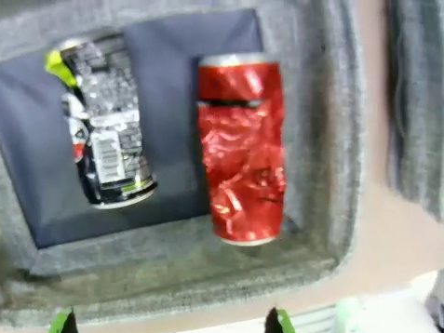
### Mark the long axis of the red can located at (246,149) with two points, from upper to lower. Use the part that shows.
(237,54) and (250,245)

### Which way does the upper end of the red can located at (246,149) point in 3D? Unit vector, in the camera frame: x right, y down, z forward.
(-0.07, -0.96, -0.28)

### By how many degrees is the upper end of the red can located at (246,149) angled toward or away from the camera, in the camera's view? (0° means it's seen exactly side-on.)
Toward by 15 degrees

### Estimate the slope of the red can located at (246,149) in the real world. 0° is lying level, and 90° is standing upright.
4 degrees

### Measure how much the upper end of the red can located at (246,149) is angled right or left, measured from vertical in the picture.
Left by 4 degrees

